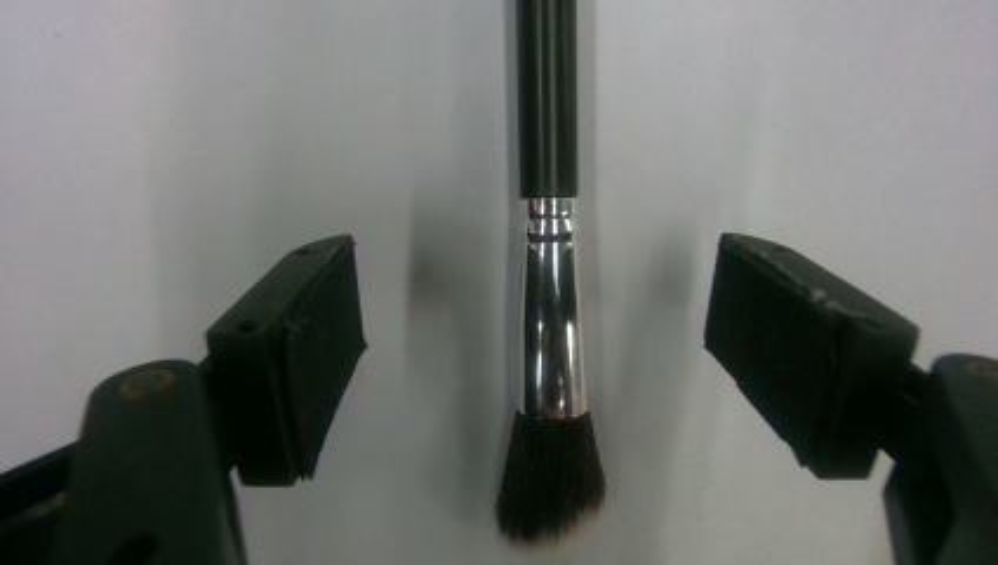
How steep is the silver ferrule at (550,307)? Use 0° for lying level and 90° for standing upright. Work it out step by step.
Ends: upper (545,198); lower (555,418)
Axis, lower to upper (right, down, forward): [-0.05, -0.99, -0.10]
Up: [0.00, 0.16, -0.99]
Result: 4 deg
